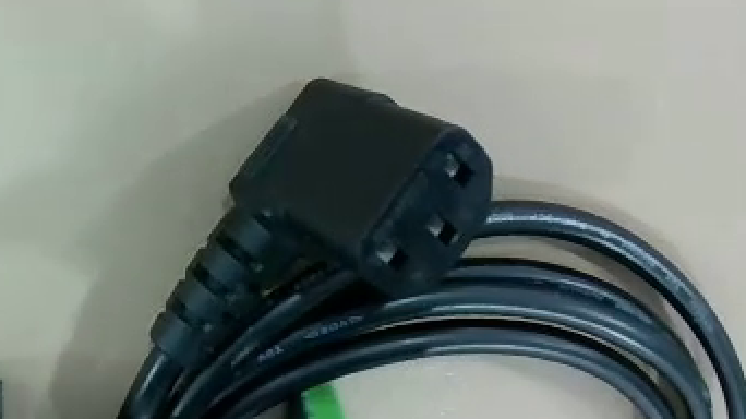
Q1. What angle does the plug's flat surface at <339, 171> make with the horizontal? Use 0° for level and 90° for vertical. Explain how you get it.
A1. Normal (right, down, forward): (-0.56, -0.48, -0.68)
Up: (0.25, 0.34, -0.91)
Result: 72 degrees

